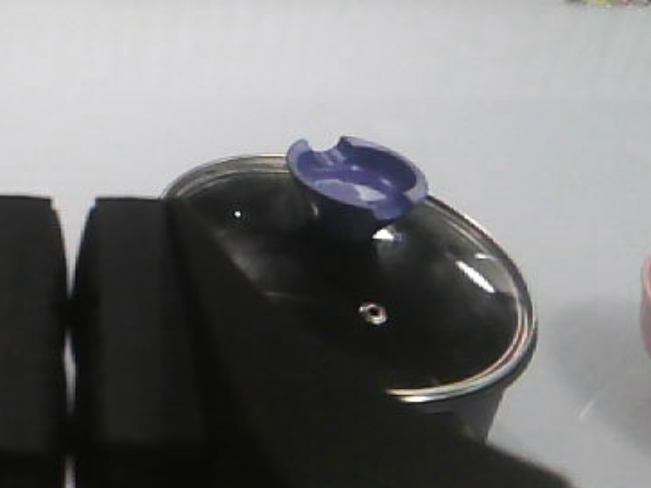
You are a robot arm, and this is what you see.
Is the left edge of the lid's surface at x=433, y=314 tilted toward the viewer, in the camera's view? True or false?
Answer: True
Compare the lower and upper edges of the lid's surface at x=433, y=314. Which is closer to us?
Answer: The lower edge
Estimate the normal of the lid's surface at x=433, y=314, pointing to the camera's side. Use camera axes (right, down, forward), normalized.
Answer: (0.33, -0.71, -0.62)
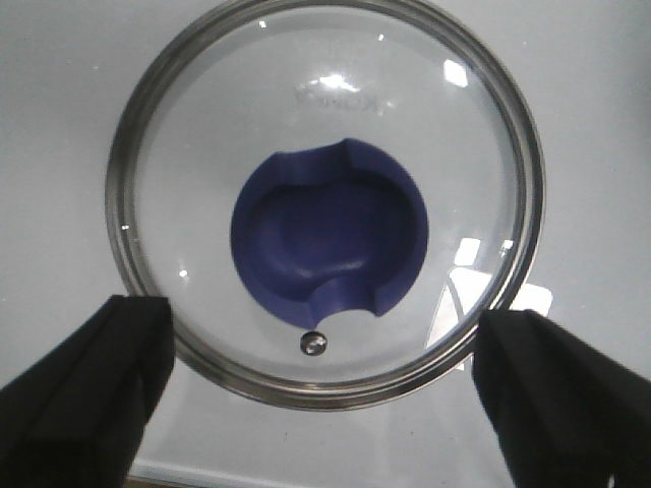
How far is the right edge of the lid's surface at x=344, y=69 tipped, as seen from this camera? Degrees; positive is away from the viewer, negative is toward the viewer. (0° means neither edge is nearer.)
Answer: 3
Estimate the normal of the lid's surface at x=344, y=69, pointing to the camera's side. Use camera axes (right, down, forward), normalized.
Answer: (0.02, 0.22, -0.98)
